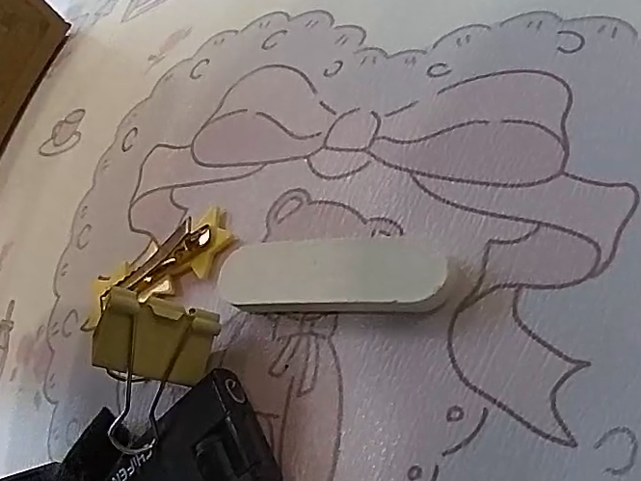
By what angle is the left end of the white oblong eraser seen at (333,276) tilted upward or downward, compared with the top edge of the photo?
0 degrees
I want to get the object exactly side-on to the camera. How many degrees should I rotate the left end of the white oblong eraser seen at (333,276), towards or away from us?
Turn it towards us by 30 degrees
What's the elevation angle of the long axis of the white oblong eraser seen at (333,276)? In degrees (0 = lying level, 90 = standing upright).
1 degree
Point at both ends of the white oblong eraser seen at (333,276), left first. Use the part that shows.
(218,279) and (448,278)
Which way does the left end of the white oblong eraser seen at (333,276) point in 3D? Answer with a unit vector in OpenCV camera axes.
(-0.86, 0.00, 0.51)
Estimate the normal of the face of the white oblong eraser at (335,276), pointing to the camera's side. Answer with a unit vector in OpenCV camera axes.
(-0.45, -0.47, -0.76)
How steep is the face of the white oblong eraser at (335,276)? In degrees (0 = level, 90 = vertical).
3 degrees
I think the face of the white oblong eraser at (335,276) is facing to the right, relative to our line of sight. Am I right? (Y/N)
N
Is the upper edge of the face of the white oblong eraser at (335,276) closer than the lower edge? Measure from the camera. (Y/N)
N
